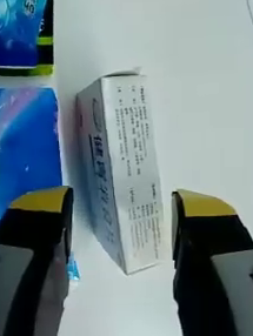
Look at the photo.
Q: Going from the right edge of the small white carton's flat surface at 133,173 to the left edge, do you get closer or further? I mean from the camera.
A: closer
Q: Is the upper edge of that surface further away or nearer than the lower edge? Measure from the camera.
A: nearer
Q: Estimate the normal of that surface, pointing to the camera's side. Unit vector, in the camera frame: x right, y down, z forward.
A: x=0.39, y=0.17, z=-0.90
